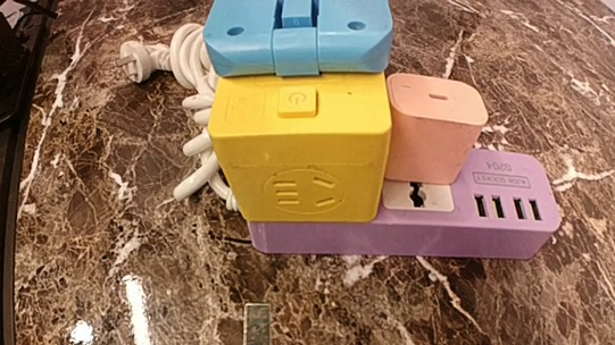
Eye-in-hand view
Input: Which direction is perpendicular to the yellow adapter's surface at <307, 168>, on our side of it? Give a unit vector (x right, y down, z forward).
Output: [-0.02, 0.80, -0.60]
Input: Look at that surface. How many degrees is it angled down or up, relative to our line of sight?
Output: down by 53°
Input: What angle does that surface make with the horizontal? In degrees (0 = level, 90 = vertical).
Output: 89°
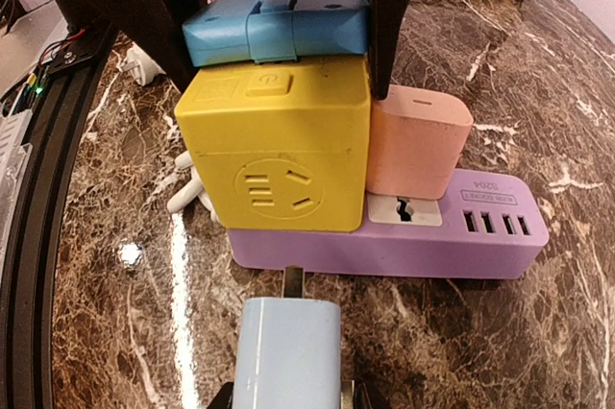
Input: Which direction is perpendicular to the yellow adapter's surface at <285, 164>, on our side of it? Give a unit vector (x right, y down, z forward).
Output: [-0.04, 0.75, -0.66]
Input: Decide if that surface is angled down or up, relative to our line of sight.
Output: down
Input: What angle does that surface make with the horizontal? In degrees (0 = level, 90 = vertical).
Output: 77°
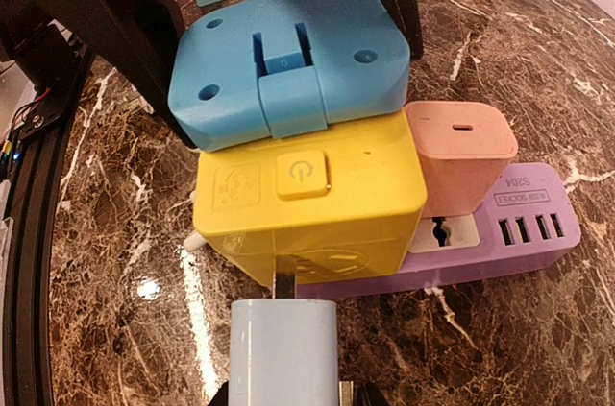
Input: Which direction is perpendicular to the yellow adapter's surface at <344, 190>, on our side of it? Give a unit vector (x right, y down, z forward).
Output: [-0.15, -0.38, -0.91]
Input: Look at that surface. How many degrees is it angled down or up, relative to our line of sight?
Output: up by 24°
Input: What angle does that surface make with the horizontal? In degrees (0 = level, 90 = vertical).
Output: 7°
